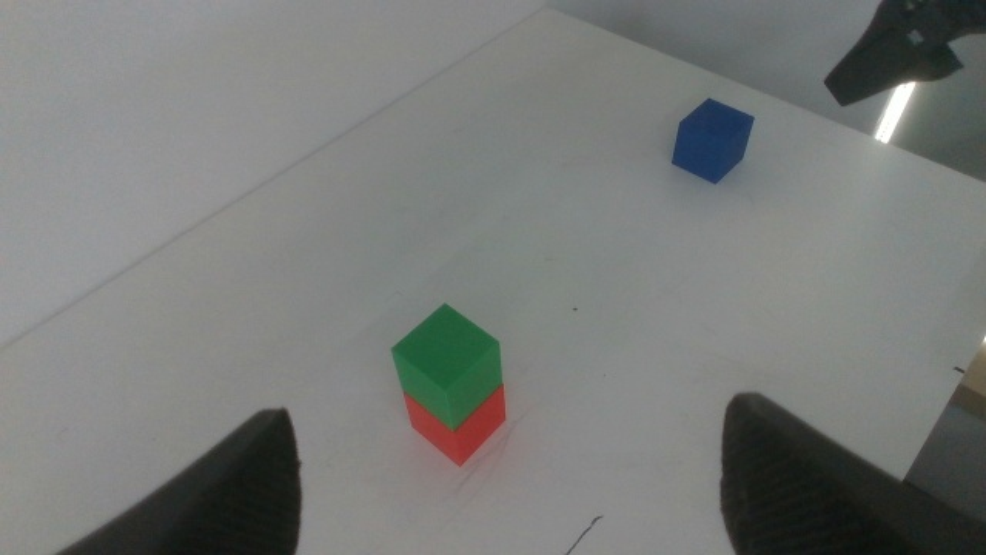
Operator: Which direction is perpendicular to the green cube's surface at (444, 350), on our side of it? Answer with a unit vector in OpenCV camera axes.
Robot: x=-0.04, y=-0.60, z=-0.80
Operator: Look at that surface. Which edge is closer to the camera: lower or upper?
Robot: Lower
